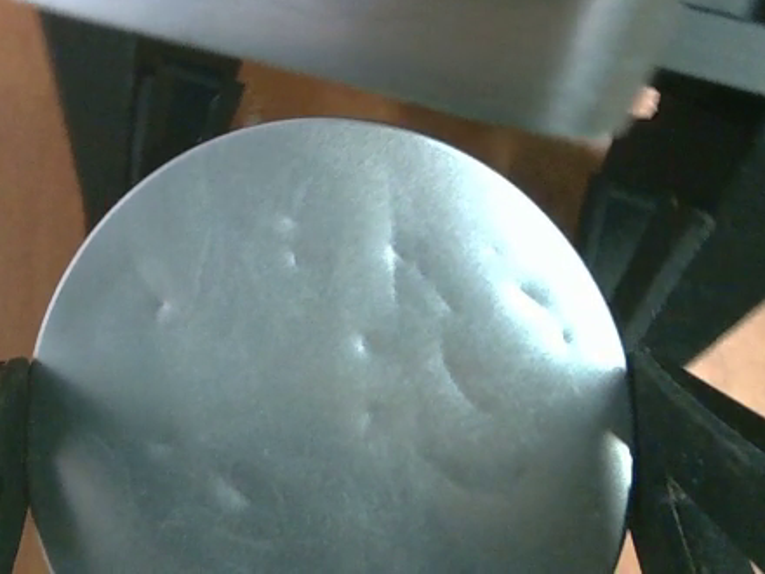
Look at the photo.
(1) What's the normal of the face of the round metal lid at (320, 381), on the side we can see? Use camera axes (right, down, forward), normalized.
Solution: [0.03, -0.05, -1.00]
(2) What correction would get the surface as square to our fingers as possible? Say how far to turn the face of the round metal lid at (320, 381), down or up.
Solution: Turn it 38 deg down
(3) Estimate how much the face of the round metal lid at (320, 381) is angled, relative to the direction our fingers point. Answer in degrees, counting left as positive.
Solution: 4
